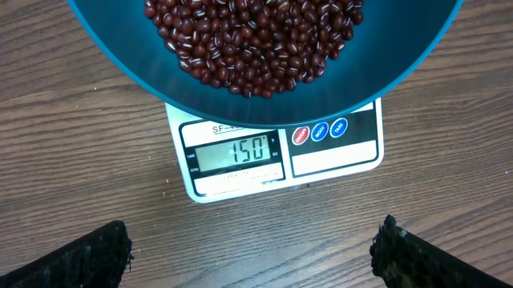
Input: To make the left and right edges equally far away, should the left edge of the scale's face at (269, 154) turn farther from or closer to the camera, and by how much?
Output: turn it farther from the camera by 8°
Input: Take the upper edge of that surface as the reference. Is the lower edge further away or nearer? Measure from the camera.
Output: further away
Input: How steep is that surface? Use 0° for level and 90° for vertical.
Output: 8°
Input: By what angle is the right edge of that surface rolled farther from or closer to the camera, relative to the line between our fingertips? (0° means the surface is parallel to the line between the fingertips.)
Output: farther from the camera by 5°
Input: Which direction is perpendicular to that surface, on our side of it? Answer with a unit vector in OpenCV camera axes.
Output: [0.08, 0.23, -0.97]
